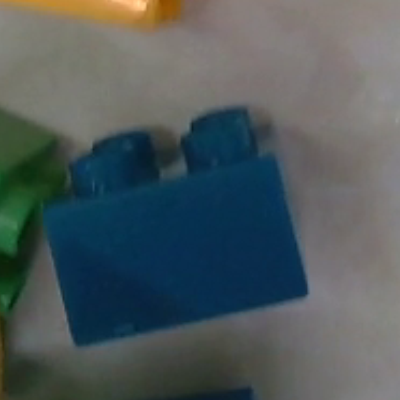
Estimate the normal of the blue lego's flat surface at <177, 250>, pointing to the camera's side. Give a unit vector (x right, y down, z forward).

(-0.12, 0.24, -0.96)

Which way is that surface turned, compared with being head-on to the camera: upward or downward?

down

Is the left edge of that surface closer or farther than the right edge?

farther

